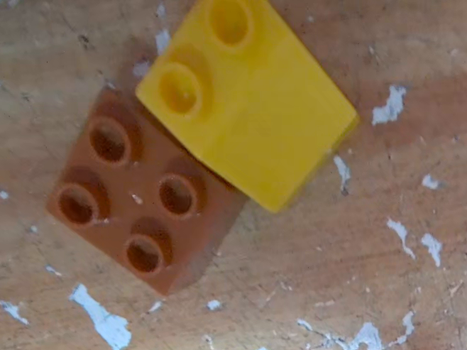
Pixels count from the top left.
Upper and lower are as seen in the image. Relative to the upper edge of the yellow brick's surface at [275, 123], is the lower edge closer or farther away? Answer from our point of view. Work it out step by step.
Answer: Normal (right, down, forward): (0.29, 0.46, -0.84)
Result: Farther away
